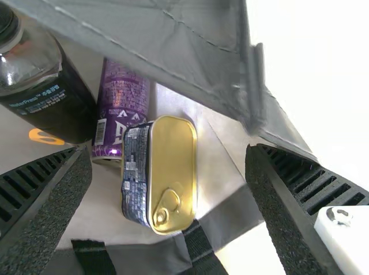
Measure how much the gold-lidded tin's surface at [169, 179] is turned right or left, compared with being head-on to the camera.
Right by 45°.

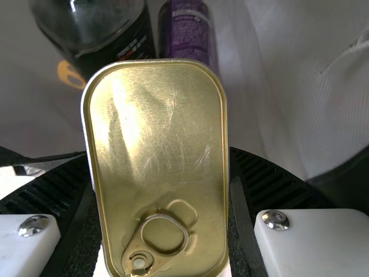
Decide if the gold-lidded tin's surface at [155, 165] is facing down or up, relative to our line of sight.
Down.

